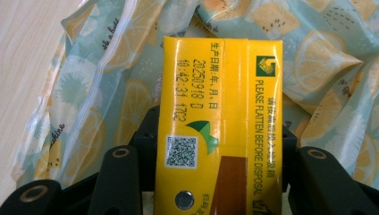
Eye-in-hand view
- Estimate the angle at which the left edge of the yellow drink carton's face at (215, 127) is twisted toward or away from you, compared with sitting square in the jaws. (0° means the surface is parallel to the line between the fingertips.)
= 1° toward me
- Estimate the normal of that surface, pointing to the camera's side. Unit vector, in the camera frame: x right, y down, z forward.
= (0.01, -0.07, -1.00)
